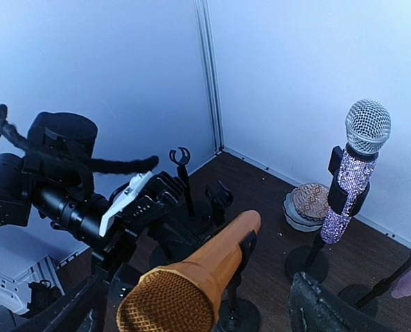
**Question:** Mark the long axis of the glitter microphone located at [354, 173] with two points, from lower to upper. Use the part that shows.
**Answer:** [326, 242] and [373, 100]

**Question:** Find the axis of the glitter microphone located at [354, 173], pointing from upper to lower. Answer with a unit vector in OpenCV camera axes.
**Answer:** x=0.17, y=0.74, z=0.65

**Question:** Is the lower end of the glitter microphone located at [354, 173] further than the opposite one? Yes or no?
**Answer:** Yes.

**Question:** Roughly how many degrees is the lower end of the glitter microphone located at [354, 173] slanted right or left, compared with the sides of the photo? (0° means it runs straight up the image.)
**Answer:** 18° left.

